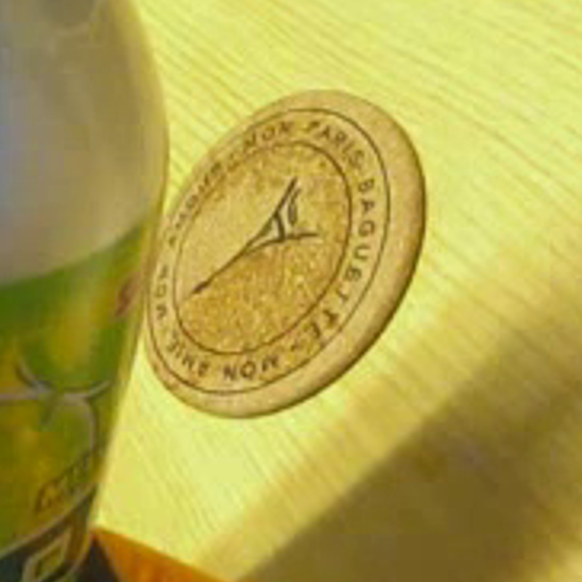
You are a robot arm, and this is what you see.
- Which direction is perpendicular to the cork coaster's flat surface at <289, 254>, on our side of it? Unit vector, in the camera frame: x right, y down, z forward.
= (-0.63, -0.30, -0.71)
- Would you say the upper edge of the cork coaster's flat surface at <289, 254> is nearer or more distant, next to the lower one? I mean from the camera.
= More distant
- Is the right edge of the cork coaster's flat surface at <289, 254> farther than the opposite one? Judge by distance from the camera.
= No
